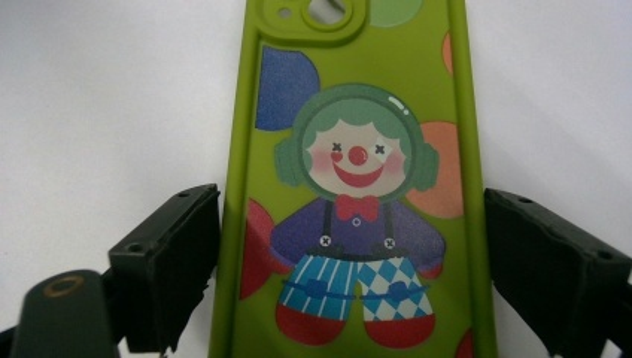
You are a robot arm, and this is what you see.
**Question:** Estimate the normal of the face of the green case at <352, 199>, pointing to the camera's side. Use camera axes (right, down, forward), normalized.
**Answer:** [0.00, -0.24, -0.97]

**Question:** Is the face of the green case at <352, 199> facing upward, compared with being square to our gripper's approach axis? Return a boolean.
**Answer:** True

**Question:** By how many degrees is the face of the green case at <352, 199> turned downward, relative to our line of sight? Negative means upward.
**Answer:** -11

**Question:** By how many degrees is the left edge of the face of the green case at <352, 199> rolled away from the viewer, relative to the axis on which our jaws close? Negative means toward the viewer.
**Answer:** 1

